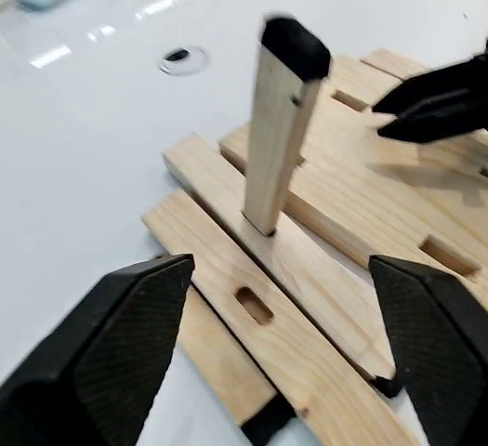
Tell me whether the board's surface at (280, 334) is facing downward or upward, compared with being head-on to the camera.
upward
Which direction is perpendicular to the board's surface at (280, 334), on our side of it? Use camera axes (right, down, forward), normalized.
(-0.15, -0.53, -0.83)
